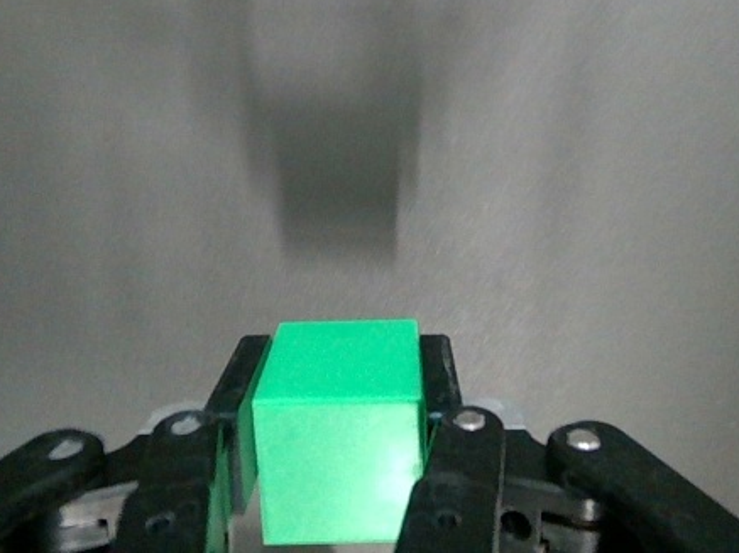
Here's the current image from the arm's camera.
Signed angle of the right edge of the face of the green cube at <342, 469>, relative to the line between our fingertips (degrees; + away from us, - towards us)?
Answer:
-1
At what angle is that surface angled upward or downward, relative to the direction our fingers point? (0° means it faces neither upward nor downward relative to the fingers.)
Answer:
Down by 2°
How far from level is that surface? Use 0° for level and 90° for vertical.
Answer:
12°
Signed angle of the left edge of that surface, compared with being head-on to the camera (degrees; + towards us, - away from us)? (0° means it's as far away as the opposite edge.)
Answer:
-6
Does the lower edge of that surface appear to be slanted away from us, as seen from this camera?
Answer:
Yep
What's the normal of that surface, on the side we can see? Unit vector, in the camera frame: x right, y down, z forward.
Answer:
[-0.05, 0.30, -0.95]
